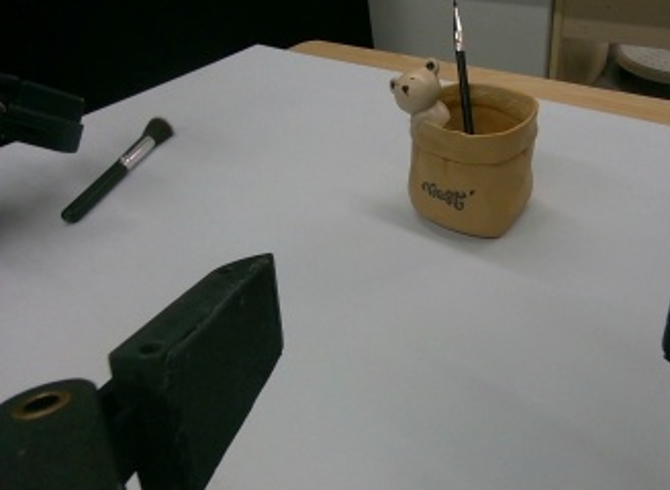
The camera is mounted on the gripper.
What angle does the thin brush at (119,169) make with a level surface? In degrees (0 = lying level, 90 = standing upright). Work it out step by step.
Ends: right (168,122); left (65,221)
Axis, left to right (right, down, forward): x=0.24, y=-0.69, z=0.68
Up: x=-0.22, y=-0.74, z=-0.63
Result: 1°
